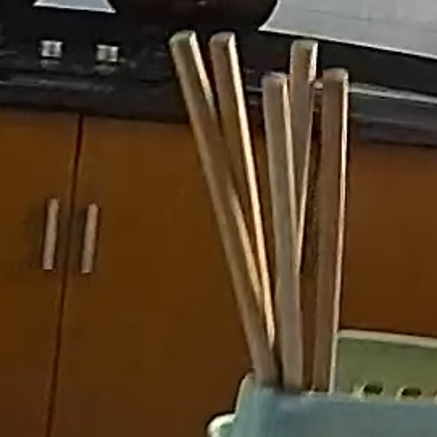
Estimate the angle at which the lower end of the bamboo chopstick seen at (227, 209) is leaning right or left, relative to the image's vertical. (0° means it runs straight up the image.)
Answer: right by 14 degrees
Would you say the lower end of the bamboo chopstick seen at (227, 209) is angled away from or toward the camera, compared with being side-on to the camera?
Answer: away
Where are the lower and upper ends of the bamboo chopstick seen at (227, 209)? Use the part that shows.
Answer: (269, 386) and (180, 33)
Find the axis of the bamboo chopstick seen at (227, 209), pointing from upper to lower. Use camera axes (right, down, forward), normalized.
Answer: x=0.23, y=0.91, z=0.35
